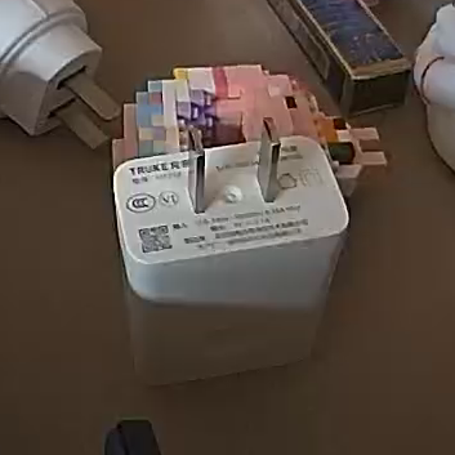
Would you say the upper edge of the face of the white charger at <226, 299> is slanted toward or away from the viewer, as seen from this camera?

Toward.

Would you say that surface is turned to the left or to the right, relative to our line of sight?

Right.

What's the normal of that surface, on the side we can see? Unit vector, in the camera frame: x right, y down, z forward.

(0.23, 0.76, -0.60)

